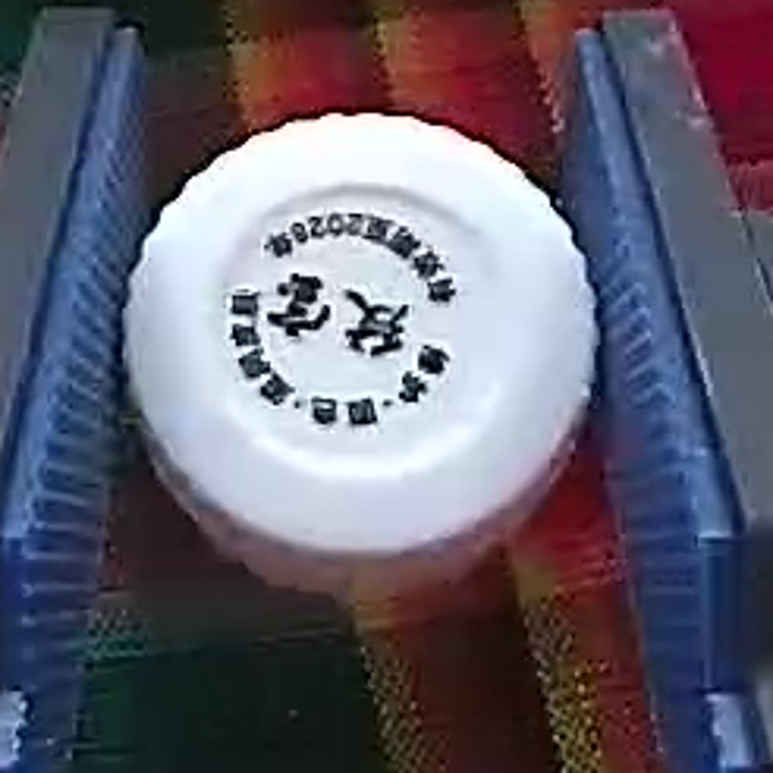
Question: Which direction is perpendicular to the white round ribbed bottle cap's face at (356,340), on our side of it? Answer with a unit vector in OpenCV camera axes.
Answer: (0.07, -0.14, -0.99)

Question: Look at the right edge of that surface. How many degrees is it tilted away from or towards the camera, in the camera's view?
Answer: 3° away from the camera

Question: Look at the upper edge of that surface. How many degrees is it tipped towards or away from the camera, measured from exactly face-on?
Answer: 10° away from the camera

